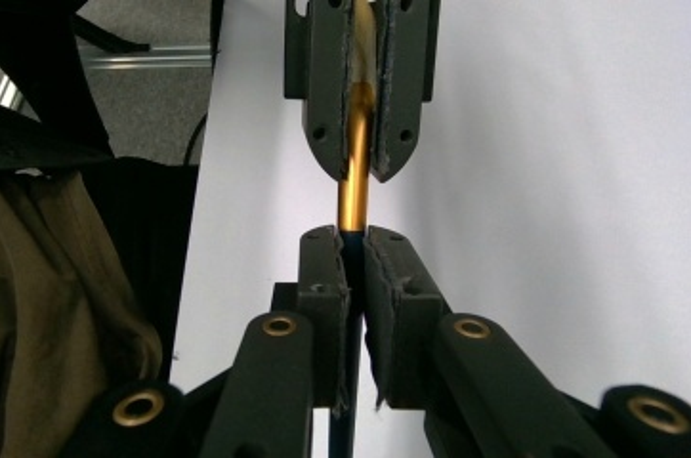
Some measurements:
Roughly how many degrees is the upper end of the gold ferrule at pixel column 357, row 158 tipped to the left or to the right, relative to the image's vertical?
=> 4 deg to the right
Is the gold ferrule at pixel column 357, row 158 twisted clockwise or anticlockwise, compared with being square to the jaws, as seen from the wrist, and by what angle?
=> 2 deg clockwise
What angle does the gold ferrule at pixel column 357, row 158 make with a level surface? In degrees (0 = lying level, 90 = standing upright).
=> 40 deg
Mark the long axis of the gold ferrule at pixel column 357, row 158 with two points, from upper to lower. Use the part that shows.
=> column 363, row 82 and column 351, row 230
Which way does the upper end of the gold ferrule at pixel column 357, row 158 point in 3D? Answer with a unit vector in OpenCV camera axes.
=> [0.07, -0.96, -0.26]
